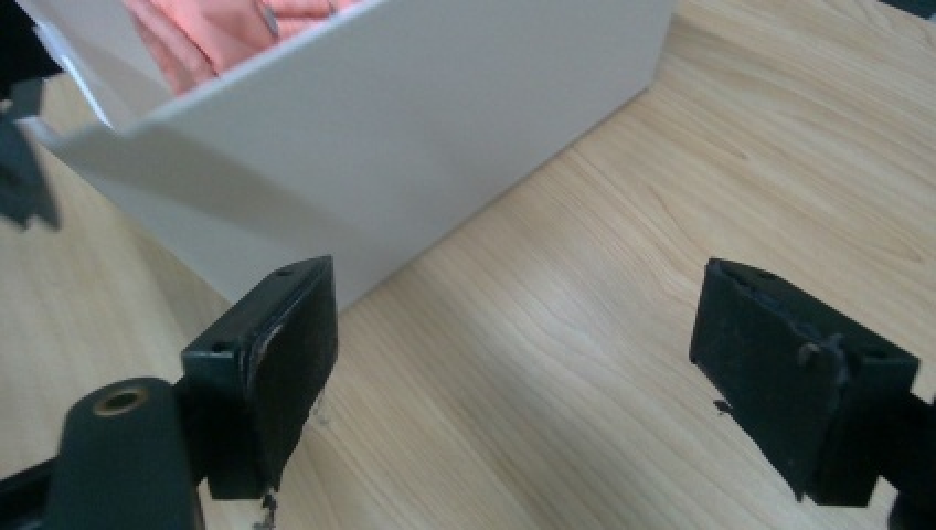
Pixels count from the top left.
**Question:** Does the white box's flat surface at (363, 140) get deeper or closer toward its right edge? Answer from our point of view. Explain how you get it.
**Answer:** Normal (right, down, forward): [0.64, 0.65, -0.42]
Result: Deeper.

